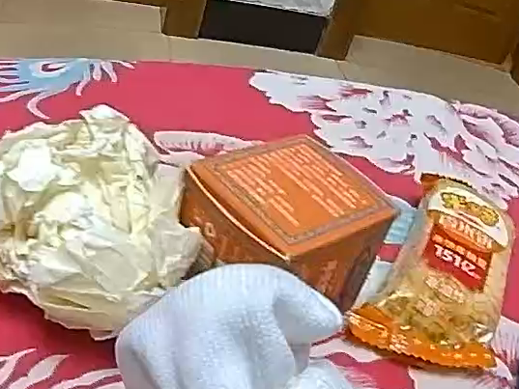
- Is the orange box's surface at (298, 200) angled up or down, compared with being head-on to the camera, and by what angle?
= 52° up
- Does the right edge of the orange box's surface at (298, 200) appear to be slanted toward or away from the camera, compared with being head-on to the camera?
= Away from the camera
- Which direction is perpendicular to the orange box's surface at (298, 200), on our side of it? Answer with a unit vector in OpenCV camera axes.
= [0.23, -0.76, -0.61]
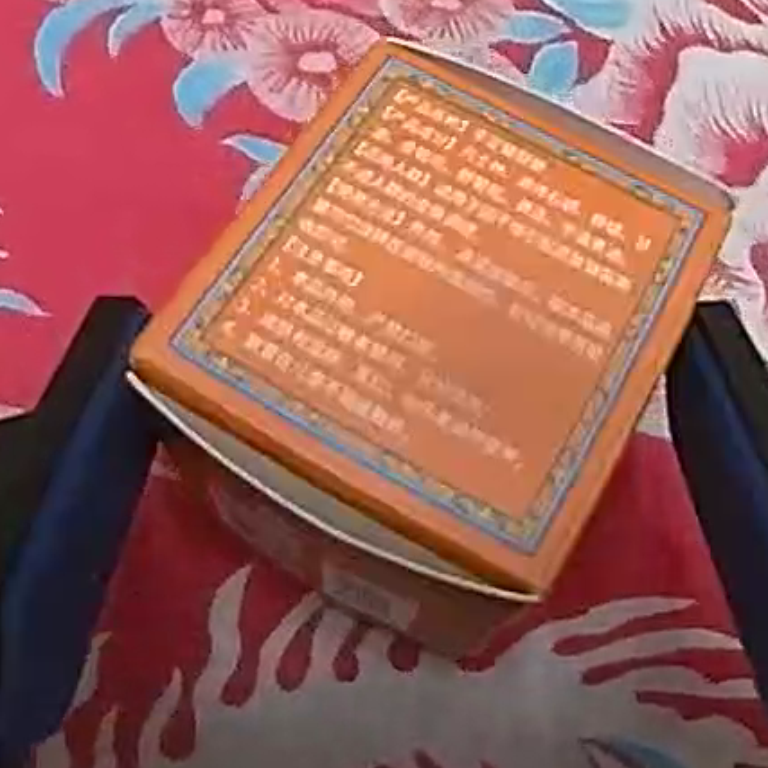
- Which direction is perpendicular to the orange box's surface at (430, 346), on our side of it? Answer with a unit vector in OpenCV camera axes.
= [0.05, -0.34, -0.94]
